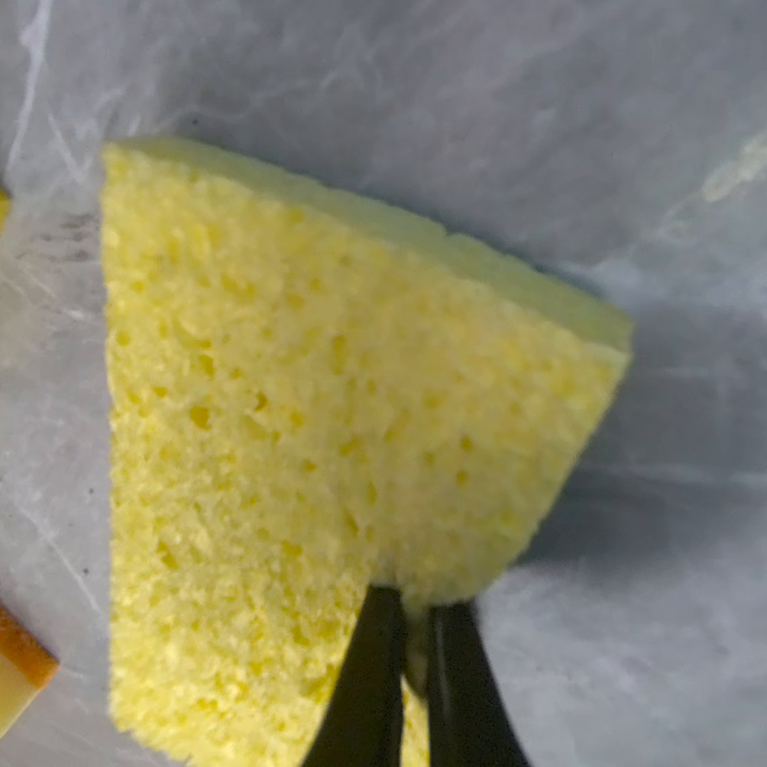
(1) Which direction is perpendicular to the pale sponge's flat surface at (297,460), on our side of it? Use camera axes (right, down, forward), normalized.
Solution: x=-0.32, y=0.43, z=-0.84
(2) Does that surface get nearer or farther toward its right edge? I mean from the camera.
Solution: nearer
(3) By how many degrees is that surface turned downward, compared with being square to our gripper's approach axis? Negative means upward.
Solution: -9
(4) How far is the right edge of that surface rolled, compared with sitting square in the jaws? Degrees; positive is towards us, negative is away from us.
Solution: 16
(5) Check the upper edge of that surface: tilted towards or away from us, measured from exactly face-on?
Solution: towards us
